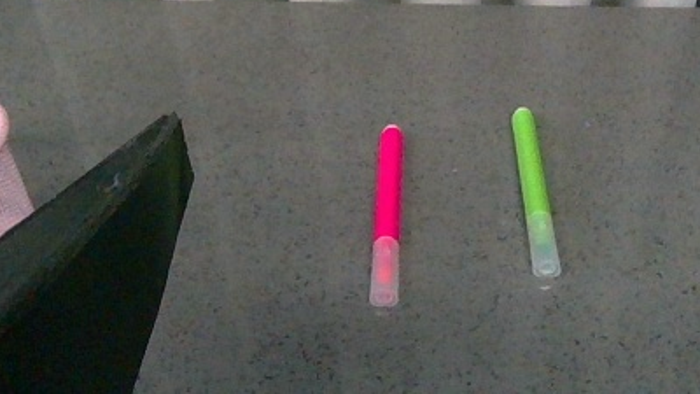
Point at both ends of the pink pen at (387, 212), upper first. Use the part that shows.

(391, 124) and (383, 306)

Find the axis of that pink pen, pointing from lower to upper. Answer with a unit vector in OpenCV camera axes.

(0.07, -0.74, 0.67)

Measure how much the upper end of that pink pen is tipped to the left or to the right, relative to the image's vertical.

2° right

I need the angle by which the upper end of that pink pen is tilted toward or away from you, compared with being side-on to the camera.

42° away

